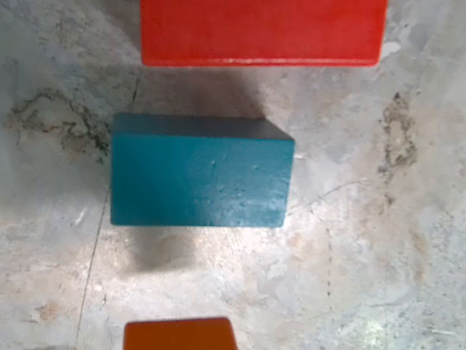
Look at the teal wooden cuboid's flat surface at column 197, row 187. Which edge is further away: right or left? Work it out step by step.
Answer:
Normal (right, down, forward): x=0.24, y=0.32, z=-0.92
Result: right
